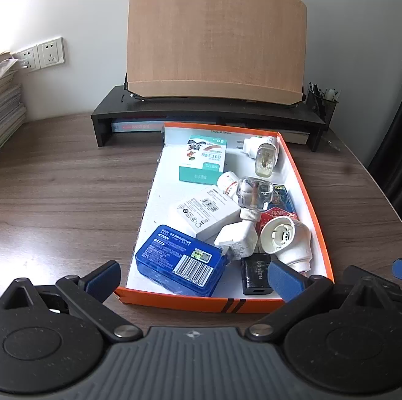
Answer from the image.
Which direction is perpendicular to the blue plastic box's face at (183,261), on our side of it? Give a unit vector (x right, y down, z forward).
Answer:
x=0.06, y=-0.70, z=-0.72
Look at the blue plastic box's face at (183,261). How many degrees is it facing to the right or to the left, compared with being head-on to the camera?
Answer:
0 deg
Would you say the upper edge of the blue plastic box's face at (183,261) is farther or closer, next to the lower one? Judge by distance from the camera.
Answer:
farther
